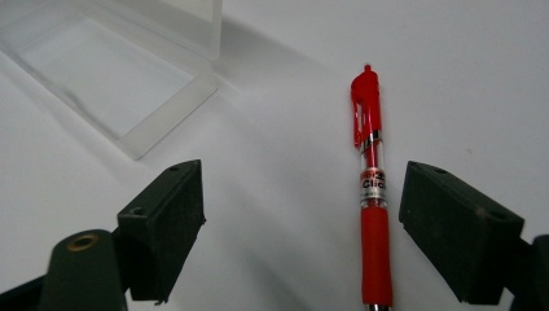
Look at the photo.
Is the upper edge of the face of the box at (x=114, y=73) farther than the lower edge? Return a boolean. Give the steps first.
Normal (right, down, forward): [-0.09, -0.52, -0.85]
Result: true
